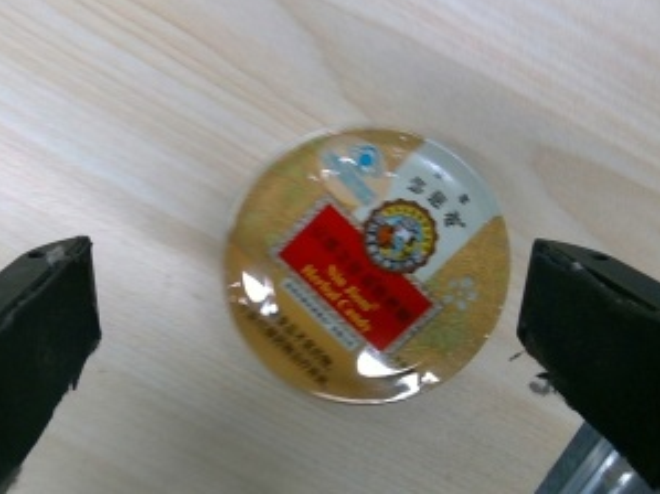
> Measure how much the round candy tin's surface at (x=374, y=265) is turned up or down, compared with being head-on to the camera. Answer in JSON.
{"direction": "down", "degrees": 12}
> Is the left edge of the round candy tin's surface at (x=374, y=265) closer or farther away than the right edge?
closer
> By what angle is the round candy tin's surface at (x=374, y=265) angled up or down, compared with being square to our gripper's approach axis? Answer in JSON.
{"direction": "up", "degrees": 10}
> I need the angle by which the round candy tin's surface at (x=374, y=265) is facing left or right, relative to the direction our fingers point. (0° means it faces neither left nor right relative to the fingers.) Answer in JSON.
{"direction": "left", "degrees": 2}
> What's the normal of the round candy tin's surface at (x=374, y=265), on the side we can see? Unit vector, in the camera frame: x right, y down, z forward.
x=0.11, y=0.17, z=-0.98
